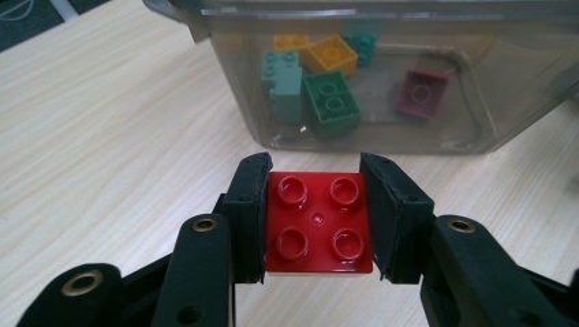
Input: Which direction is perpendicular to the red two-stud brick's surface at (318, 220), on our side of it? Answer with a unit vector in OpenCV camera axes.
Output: x=0.05, y=-0.46, z=-0.89
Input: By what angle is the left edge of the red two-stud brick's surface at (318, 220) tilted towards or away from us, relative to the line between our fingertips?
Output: Towards by 3 deg
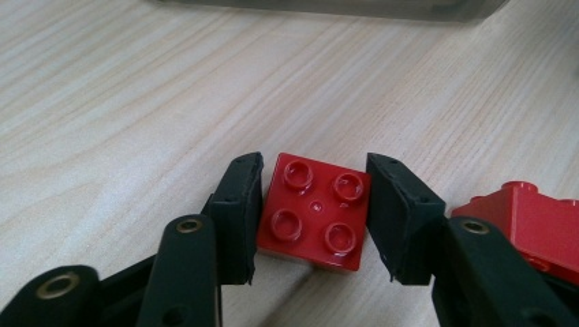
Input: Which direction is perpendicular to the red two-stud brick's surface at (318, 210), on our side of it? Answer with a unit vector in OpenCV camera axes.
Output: x=0.06, y=-0.33, z=-0.94
